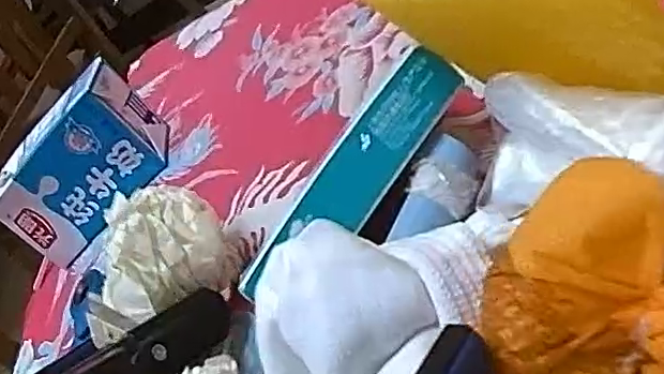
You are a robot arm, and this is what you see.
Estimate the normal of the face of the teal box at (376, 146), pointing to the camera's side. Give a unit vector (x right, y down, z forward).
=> [0.13, -0.08, -0.99]
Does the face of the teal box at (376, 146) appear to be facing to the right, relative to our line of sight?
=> Yes
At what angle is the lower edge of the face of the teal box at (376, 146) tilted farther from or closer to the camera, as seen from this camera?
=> 8 degrees closer
